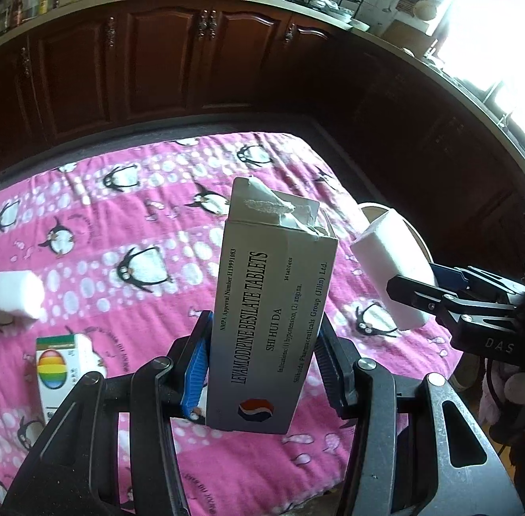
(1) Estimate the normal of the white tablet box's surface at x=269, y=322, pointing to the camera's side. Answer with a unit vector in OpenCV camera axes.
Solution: x=0.00, y=0.16, z=-0.99
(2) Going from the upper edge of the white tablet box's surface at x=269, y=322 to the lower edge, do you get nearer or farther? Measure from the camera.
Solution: Farther
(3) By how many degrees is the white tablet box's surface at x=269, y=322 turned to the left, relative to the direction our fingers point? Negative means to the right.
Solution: 0
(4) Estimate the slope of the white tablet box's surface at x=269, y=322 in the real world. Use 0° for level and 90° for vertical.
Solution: 40 degrees
